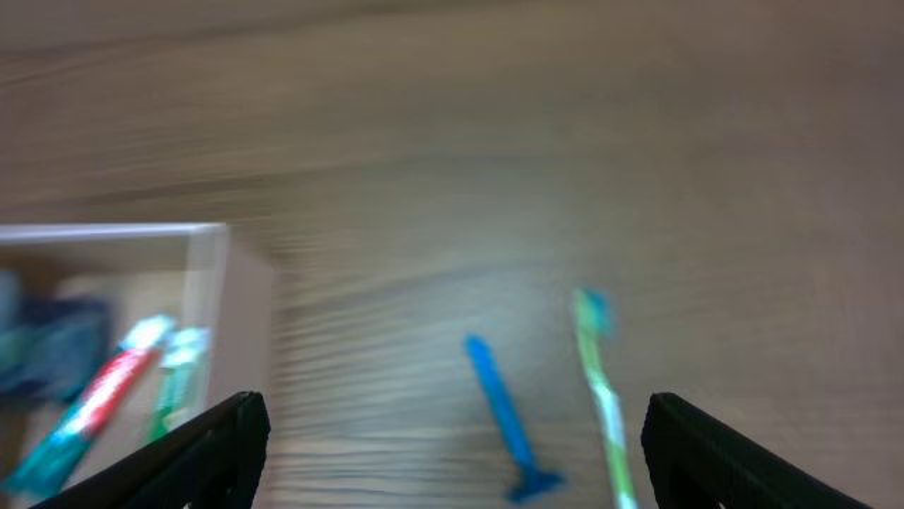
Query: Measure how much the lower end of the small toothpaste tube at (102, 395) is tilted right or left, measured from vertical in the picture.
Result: left by 37 degrees
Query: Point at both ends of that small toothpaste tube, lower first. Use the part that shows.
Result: (26, 496) and (161, 314)
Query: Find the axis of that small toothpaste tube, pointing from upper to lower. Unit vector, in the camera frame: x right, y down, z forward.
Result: x=-0.50, y=0.84, z=-0.22
